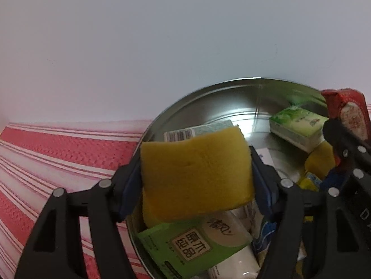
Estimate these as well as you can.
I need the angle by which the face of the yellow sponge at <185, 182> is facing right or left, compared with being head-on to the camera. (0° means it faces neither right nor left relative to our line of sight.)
12 degrees left.

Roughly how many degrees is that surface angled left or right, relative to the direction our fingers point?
9 degrees left.

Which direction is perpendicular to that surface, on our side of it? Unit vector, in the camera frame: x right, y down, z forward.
x=-0.20, y=-0.18, z=-0.96

